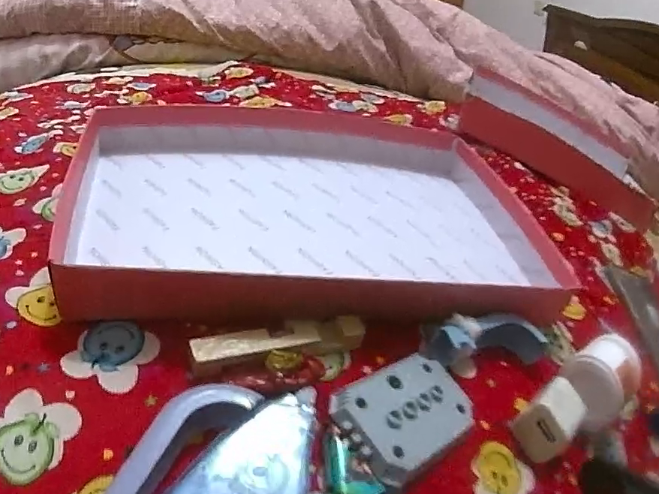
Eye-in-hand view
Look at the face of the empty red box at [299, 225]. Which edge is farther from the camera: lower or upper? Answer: Upper
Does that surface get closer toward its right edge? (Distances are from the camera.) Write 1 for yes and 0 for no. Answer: 0
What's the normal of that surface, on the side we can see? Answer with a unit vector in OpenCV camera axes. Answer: x=0.24, y=-0.78, z=-0.58
